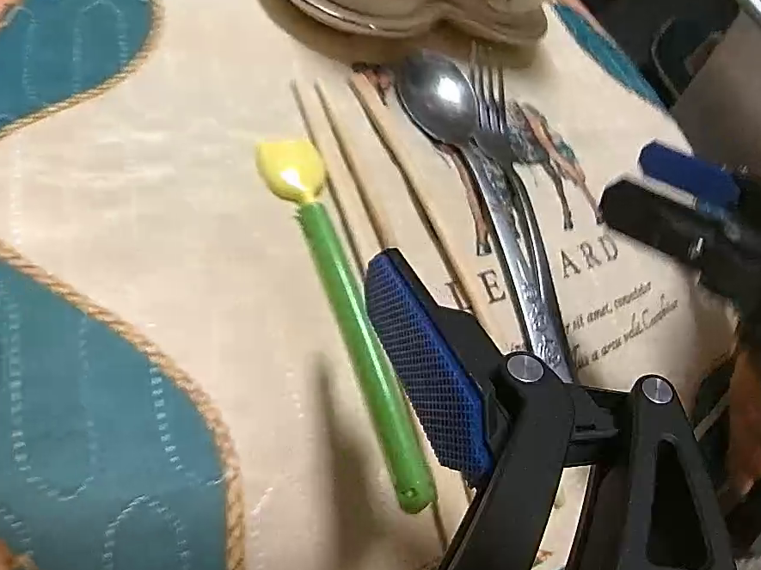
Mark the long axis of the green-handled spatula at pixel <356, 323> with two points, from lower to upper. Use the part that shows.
<422, 511> and <279, 135>
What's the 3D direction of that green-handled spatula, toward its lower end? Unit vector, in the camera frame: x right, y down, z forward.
[0.39, 0.88, -0.26]
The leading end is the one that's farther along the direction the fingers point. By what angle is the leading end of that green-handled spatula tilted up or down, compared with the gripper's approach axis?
34 deg up
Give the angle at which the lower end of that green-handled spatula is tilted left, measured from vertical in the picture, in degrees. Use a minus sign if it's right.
-21
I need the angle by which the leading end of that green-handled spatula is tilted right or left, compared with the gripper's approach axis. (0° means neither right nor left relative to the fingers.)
15 deg left
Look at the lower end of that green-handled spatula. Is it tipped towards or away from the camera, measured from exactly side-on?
towards
